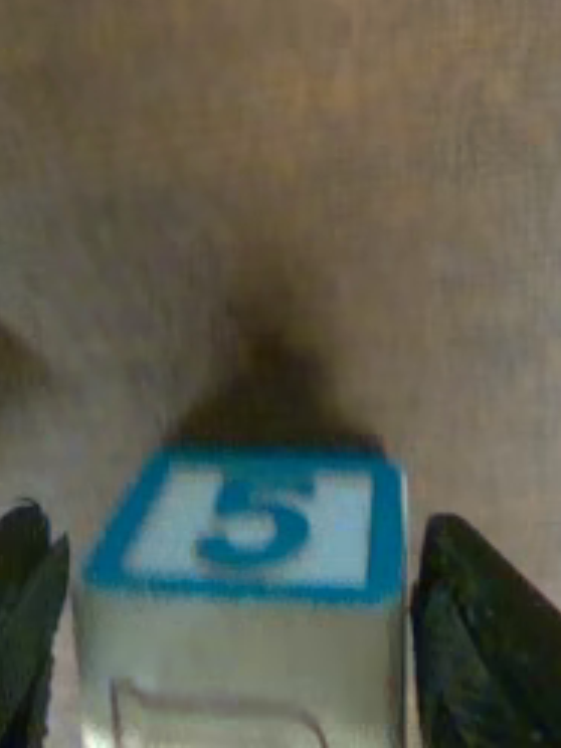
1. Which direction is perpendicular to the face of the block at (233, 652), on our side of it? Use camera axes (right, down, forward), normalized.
x=-0.04, y=0.19, z=-0.98
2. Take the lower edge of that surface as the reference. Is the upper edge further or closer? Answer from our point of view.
closer
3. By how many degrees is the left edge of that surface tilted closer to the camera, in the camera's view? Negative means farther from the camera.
-5
